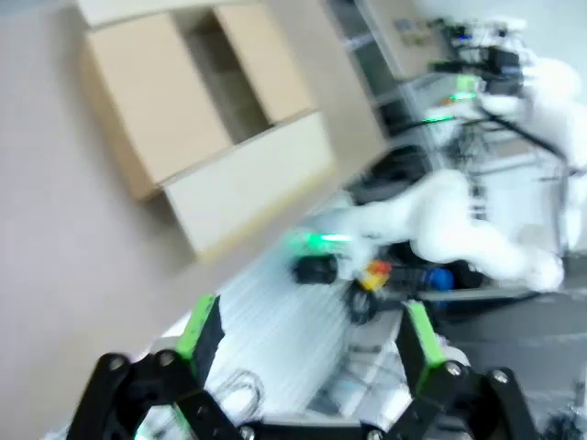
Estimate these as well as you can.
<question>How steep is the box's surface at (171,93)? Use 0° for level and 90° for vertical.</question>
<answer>2 deg</answer>
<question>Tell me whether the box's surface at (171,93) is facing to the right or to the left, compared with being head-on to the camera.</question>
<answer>to the right</answer>
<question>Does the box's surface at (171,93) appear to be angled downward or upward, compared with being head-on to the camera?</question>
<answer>upward</answer>
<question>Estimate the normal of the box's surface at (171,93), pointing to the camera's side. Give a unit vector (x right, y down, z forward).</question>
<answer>[0.67, -0.11, -0.73]</answer>
